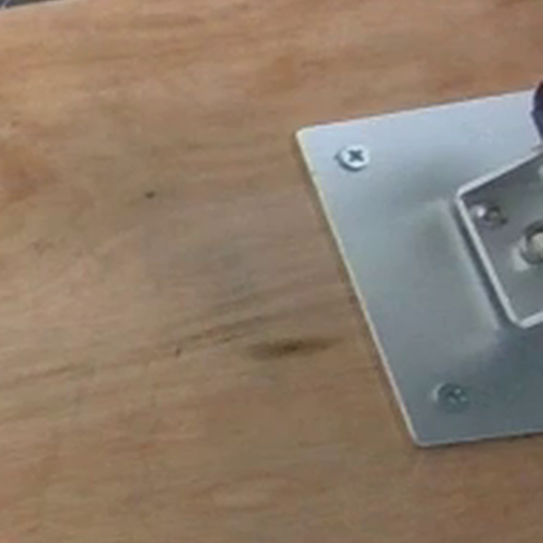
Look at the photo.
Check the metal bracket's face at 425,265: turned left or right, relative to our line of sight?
Right
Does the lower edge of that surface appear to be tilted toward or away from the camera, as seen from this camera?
Toward
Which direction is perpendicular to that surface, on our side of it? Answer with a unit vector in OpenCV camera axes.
[0.39, -0.30, -0.87]
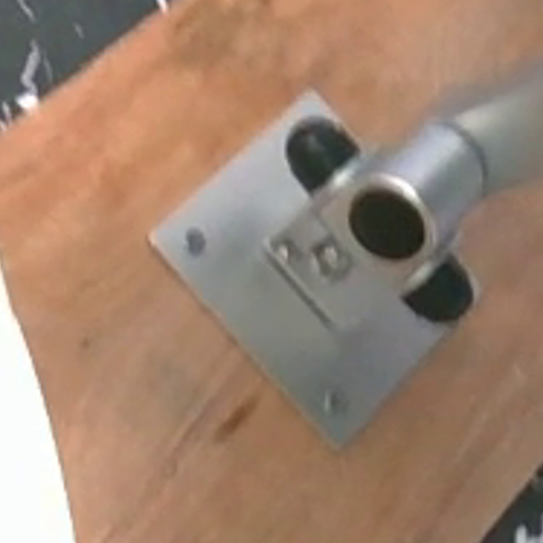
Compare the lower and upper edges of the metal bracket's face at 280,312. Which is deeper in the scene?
Upper
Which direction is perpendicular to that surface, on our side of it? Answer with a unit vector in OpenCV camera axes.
[0.47, -0.37, -0.80]
